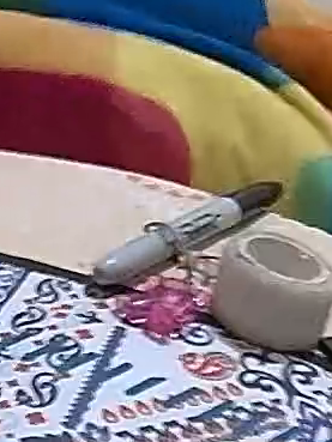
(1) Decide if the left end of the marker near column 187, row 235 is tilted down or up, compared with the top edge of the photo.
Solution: down
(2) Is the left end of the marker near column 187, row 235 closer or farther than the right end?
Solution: closer
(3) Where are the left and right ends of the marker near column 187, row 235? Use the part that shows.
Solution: column 92, row 283 and column 283, row 191
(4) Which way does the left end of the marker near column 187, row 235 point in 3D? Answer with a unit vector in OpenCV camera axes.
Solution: [-0.54, 0.27, -0.79]
